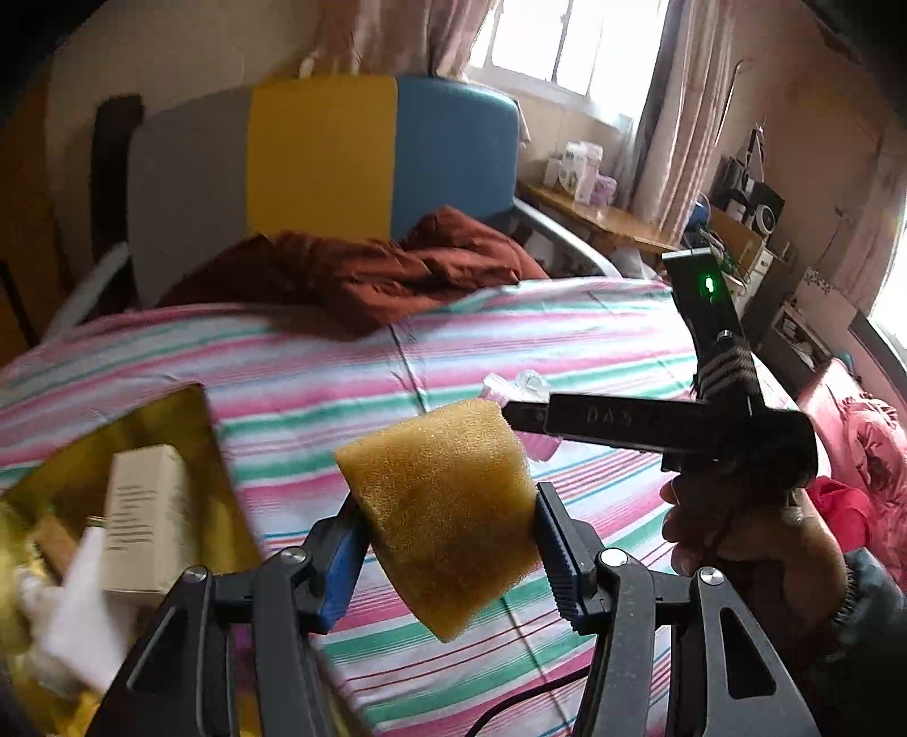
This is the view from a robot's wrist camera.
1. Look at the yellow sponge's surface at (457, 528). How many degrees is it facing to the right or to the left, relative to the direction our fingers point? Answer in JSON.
{"direction": "right", "degrees": 19}
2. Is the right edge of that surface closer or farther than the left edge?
farther
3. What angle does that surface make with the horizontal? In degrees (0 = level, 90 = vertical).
39 degrees
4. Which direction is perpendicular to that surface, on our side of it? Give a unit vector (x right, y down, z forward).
x=0.32, y=-0.17, z=-0.93
